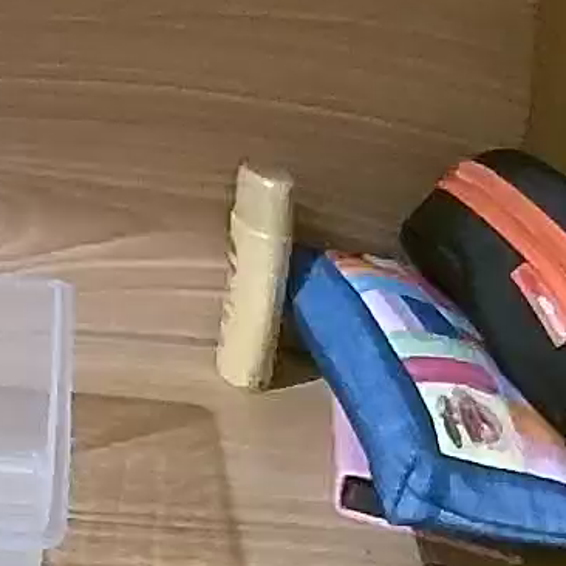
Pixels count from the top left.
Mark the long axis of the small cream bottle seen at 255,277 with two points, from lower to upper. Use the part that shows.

242,389 and 263,166

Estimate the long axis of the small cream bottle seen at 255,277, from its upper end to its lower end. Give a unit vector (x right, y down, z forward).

x=-0.14, y=0.94, z=0.32

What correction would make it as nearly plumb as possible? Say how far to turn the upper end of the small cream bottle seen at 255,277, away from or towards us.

0 degrees.

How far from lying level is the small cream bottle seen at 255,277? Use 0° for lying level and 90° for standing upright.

89 degrees.

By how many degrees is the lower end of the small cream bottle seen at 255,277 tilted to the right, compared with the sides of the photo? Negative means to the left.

-6

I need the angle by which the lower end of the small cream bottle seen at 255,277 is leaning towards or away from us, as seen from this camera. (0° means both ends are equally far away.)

Away from us by 19 degrees.

